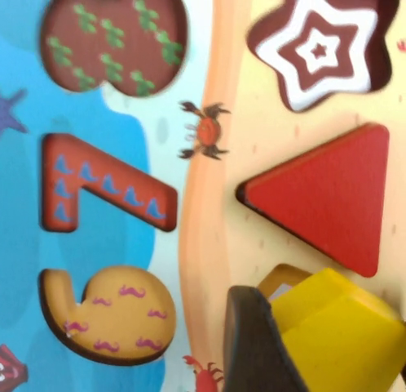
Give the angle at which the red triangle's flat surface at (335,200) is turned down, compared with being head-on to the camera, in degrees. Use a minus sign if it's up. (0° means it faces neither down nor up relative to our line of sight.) 8
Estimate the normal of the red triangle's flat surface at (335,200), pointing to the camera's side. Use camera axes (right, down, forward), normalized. (-0.01, 0.13, -0.99)
